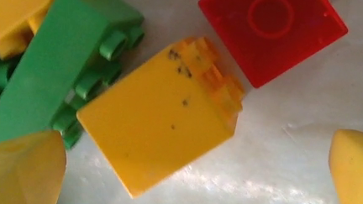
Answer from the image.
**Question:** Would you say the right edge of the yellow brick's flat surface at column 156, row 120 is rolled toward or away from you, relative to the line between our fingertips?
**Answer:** toward me

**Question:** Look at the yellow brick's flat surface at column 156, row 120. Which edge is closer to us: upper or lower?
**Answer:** the upper edge

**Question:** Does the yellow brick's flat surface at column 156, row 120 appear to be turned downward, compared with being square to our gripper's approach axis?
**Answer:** no

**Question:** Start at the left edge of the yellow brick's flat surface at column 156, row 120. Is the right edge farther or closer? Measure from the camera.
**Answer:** closer

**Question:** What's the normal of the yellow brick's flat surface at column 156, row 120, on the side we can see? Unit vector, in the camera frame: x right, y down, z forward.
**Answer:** x=-0.23, y=0.29, z=-0.93

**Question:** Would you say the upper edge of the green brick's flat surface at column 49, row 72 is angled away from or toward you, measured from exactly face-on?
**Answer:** toward me

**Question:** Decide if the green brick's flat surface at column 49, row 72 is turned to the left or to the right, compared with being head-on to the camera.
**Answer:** to the left

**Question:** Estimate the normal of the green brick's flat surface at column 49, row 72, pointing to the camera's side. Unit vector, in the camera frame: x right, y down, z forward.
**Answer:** x=-0.22, y=0.29, z=-0.93

